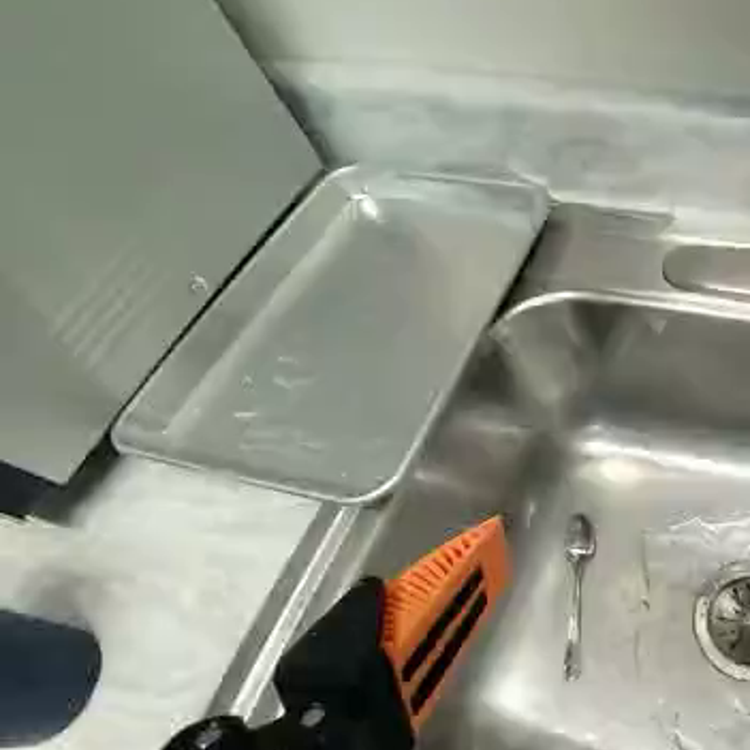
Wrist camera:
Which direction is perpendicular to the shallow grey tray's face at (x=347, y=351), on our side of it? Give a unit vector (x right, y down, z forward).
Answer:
x=-0.48, y=-0.55, z=-0.68
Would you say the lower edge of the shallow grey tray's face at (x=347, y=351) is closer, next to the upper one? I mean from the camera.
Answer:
yes
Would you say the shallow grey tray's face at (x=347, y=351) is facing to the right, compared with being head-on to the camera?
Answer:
no
